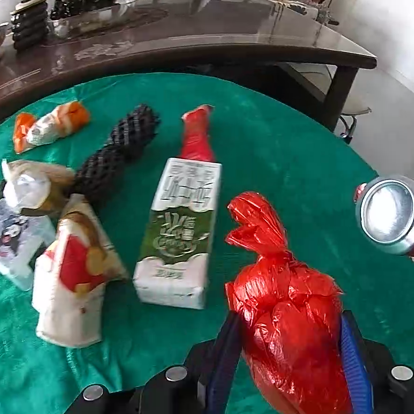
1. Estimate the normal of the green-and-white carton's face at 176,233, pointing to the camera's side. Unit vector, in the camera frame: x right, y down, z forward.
[0.10, -0.65, -0.76]
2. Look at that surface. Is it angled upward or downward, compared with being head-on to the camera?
Up.
